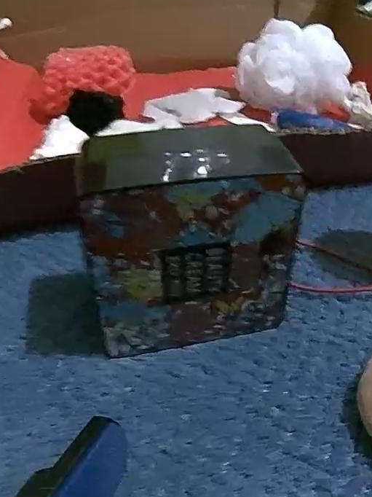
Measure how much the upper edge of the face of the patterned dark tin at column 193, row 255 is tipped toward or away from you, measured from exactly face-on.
36 degrees toward
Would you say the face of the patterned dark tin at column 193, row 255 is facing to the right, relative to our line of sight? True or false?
True
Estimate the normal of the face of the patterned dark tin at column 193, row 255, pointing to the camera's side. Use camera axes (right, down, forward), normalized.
x=0.20, y=0.57, z=-0.80
